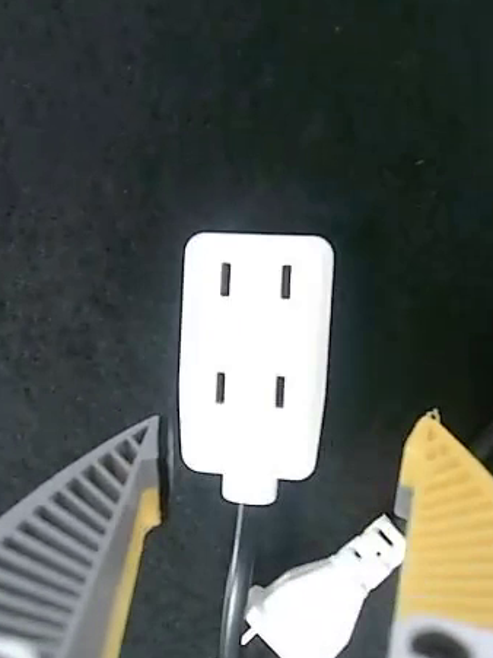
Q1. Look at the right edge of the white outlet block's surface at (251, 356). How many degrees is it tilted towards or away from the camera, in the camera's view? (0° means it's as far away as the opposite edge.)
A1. away by 5 degrees

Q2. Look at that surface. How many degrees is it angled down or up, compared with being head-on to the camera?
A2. down by 7 degrees

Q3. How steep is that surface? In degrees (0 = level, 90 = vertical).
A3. 13 degrees

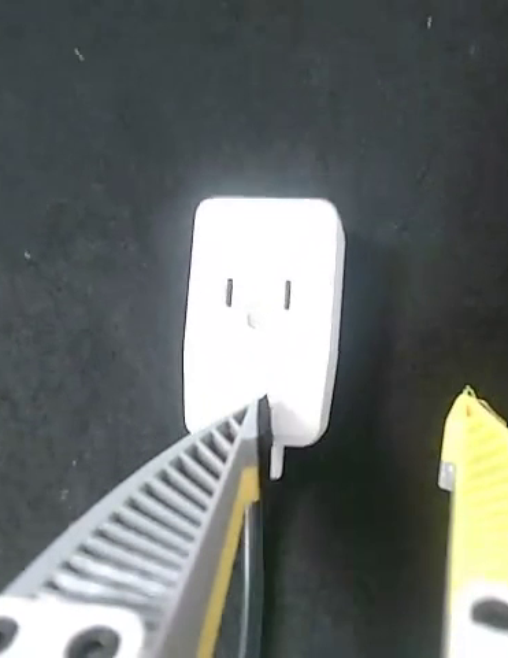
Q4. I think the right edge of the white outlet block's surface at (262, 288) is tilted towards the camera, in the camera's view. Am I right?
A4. yes

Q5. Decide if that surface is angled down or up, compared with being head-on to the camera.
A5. up

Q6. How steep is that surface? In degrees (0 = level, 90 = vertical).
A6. 1 degree

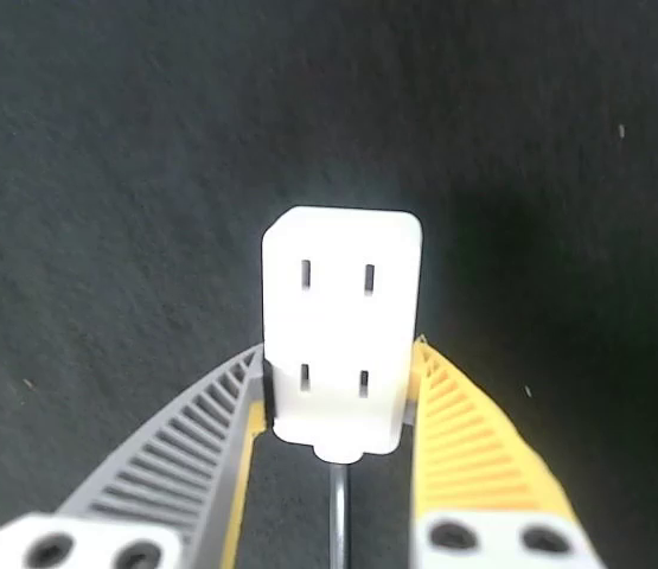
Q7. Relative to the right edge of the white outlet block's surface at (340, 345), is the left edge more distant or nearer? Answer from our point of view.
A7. more distant

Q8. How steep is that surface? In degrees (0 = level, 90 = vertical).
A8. 10 degrees

